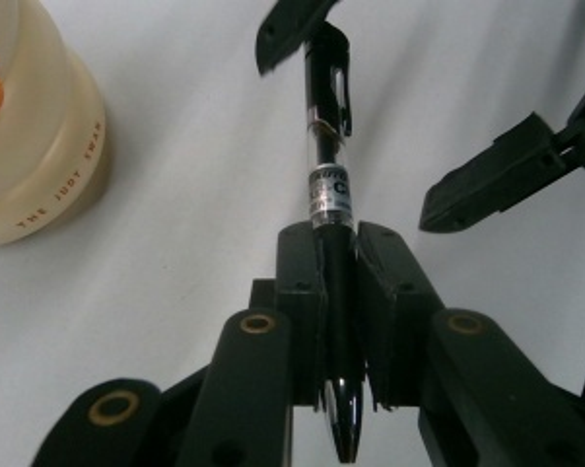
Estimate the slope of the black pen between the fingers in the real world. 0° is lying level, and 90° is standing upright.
7 degrees

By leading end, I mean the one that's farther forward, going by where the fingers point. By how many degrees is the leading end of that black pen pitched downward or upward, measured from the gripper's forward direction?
51 degrees up

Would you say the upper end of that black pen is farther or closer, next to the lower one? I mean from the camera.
farther

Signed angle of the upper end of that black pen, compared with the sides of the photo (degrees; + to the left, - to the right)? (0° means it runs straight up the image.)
3

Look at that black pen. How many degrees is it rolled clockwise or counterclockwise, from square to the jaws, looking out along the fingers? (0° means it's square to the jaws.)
1 degree CCW

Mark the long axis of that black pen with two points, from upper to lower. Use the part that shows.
(x=320, y=24) and (x=347, y=462)

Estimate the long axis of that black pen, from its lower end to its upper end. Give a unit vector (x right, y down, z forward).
x=-0.02, y=-0.93, z=0.37

